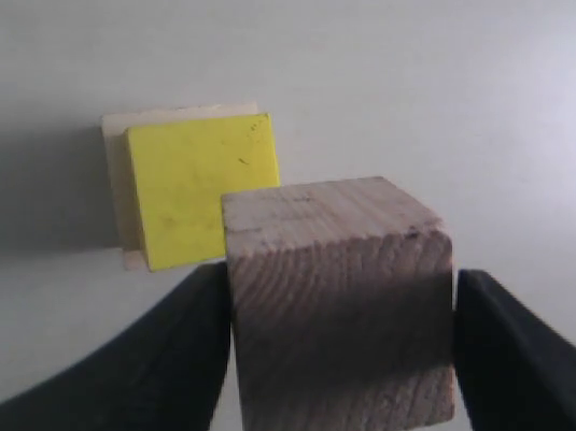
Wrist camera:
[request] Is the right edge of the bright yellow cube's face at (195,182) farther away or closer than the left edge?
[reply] farther away
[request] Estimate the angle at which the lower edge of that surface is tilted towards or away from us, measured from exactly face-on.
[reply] 3° away
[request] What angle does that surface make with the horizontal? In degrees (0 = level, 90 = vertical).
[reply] 0°
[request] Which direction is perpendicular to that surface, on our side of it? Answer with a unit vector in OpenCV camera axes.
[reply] (0.30, 0.11, -0.95)
